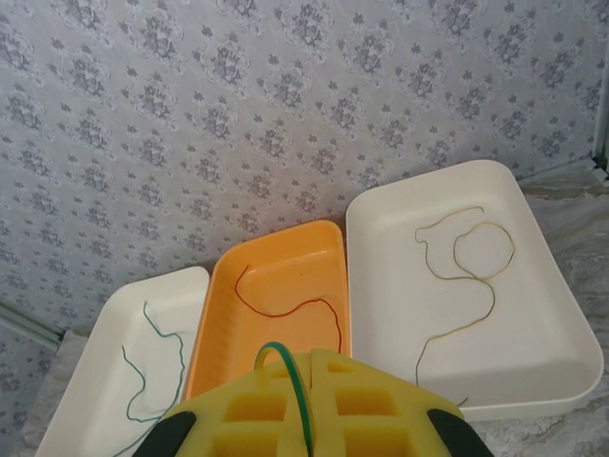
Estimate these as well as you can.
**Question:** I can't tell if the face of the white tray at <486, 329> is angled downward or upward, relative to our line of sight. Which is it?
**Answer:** up

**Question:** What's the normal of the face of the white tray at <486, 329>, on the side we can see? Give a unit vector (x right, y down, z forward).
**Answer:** [-0.41, -0.62, -0.67]

